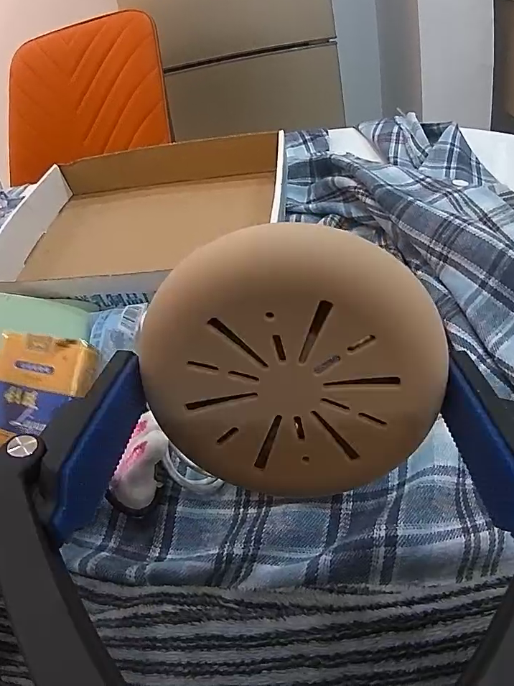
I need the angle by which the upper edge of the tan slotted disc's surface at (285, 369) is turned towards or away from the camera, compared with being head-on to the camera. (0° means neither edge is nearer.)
29 deg towards
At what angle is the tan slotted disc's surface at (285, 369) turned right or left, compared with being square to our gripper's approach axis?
4 deg left
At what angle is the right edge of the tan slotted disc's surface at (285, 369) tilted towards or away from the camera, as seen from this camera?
6 deg towards
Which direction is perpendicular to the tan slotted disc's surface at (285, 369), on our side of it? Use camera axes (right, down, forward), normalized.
[-0.15, 0.42, -0.89]
